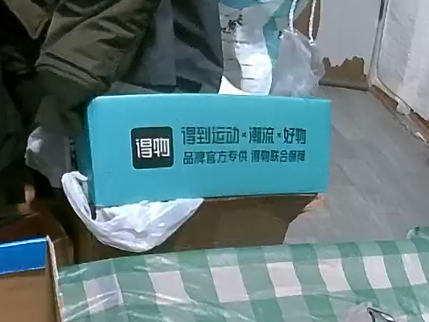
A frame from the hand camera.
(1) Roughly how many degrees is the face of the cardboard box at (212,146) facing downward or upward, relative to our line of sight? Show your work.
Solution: Normal (right, down, forward): x=0.42, y=0.24, z=-0.87
Result: 13° downward
